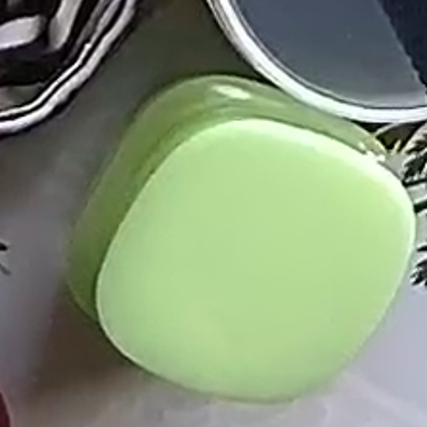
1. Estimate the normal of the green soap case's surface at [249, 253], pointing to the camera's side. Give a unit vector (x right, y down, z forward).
[0.11, 0.21, -0.97]
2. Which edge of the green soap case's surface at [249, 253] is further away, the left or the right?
Right
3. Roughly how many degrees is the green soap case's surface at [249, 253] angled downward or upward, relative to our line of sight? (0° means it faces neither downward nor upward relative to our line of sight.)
Down by 14°
